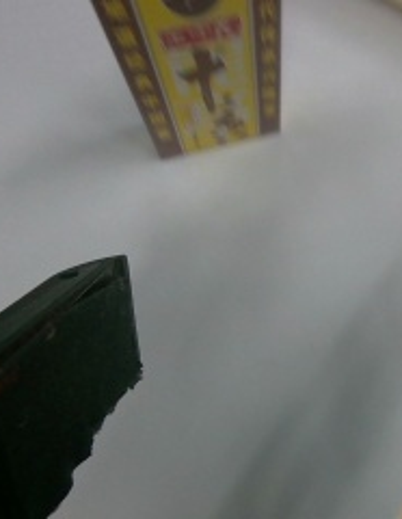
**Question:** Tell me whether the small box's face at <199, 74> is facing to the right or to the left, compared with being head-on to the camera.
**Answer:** to the right

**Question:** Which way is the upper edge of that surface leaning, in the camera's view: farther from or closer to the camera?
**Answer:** closer to the camera

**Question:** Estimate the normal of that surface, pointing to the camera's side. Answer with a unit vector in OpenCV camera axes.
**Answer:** [0.23, 0.90, -0.36]

